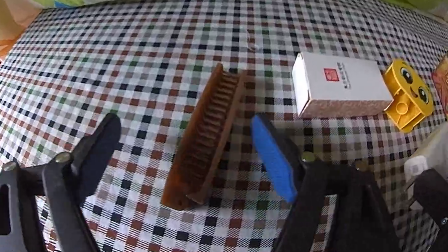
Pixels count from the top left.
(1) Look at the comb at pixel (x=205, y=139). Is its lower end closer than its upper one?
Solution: yes
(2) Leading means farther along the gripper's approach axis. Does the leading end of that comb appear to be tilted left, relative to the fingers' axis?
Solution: no
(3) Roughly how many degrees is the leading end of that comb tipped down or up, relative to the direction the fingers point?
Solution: 36 degrees up
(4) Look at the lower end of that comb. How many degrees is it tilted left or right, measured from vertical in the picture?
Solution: 21 degrees left
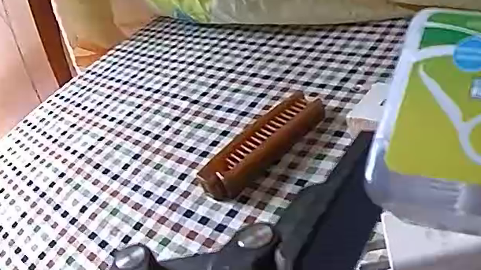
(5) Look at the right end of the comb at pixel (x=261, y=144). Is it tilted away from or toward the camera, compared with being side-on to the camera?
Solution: away
